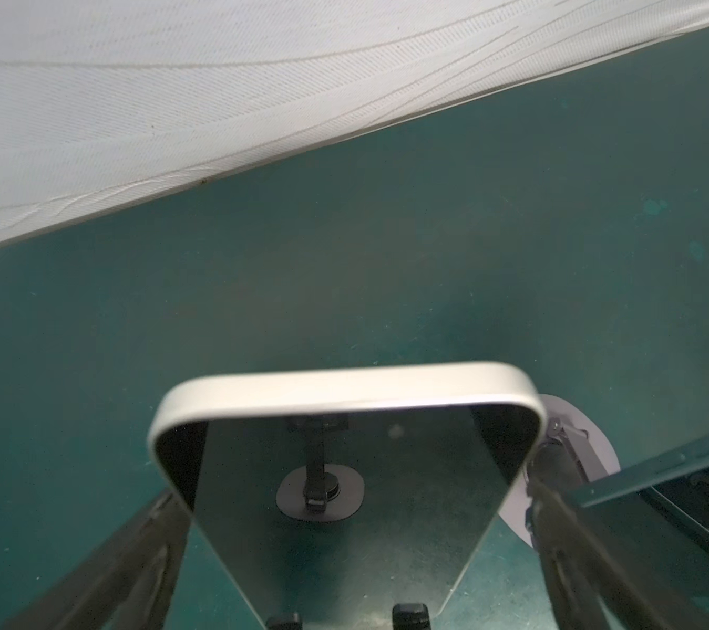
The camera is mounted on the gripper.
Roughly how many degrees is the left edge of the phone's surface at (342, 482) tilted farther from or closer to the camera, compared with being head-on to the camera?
3° closer to the camera
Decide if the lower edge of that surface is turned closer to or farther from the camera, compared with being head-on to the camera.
Farther from the camera
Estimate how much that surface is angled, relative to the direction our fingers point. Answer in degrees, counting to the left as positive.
-2
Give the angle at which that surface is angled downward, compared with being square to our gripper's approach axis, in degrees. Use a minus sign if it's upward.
11
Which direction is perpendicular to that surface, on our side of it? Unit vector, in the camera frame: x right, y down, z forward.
(0.04, 0.64, -0.77)
